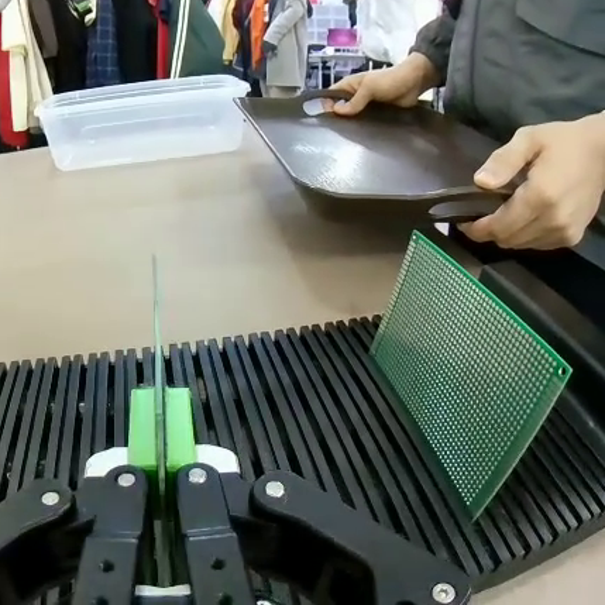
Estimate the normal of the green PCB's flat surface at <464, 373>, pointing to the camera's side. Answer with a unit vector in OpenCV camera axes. x=-0.91, y=-0.09, z=-0.40
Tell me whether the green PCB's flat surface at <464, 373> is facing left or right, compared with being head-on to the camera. Left.
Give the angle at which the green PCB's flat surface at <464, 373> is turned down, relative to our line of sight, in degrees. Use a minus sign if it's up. -2
